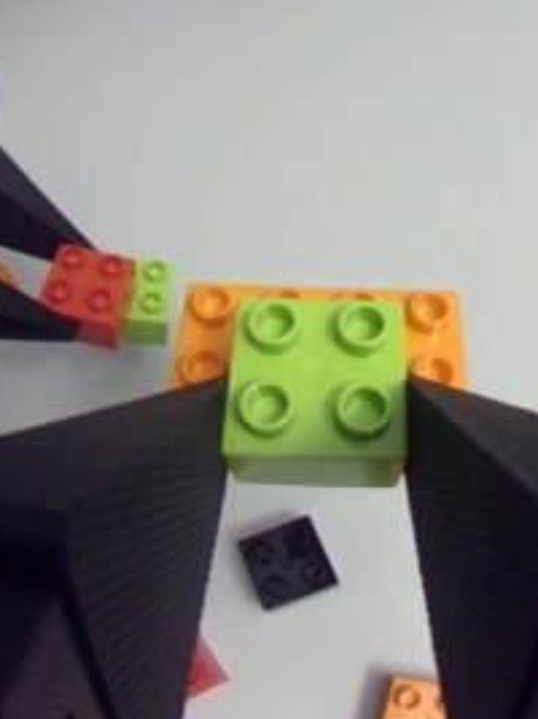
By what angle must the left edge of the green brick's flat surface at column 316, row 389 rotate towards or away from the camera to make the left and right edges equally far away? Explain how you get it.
Normal (right, down, forward): [-0.11, -0.35, -0.93]
Result: Turn it 2 degrees towards the camera
